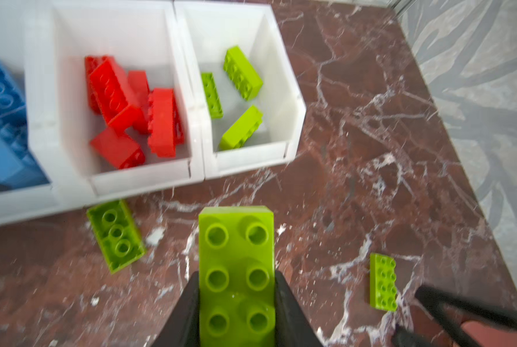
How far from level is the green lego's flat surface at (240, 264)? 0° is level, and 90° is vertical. 17°.
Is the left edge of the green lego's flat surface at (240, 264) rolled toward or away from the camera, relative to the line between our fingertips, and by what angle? Toward by 2°.
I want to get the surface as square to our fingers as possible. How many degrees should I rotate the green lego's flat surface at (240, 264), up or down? Turn it down by 29°.
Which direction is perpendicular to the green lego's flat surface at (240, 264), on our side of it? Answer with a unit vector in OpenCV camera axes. (0.14, -0.03, -0.99)
